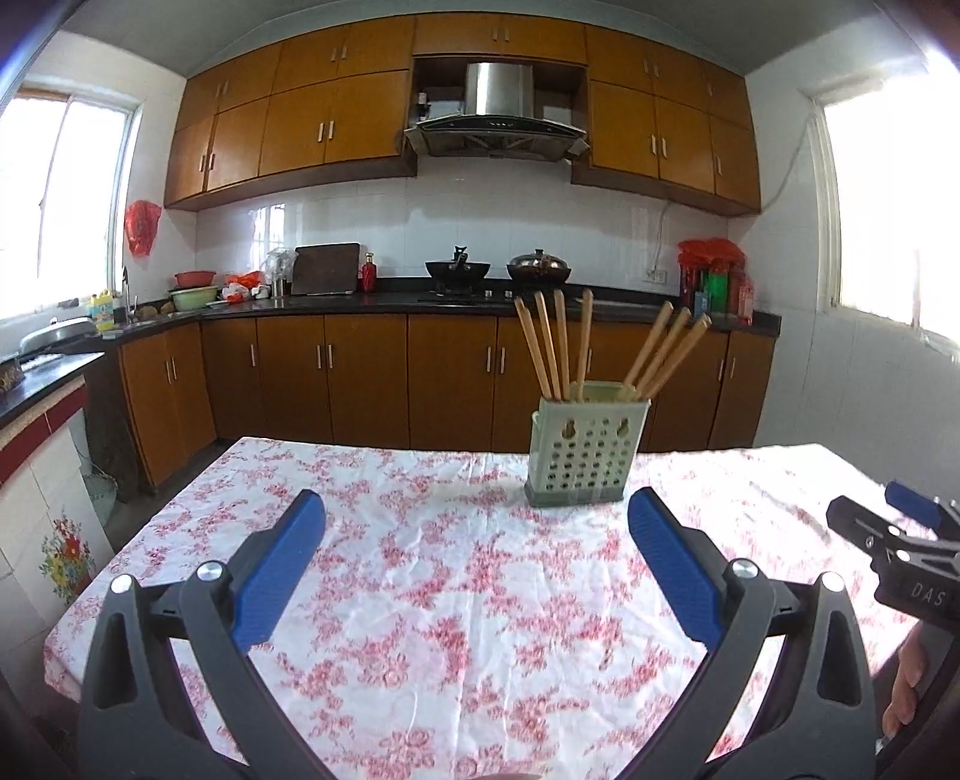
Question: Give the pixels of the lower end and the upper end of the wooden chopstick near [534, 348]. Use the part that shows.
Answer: [548, 400] and [519, 297]

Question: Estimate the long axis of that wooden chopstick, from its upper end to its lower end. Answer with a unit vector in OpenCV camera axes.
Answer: x=0.31, y=0.72, z=0.63

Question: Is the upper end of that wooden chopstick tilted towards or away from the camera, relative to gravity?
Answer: Towards

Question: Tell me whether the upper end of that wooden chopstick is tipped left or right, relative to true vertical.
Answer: Left

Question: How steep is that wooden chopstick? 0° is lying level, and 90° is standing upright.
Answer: 59°

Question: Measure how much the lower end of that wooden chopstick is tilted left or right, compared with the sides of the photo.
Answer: Right by 16°

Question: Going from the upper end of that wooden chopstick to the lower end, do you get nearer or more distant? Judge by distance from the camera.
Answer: More distant

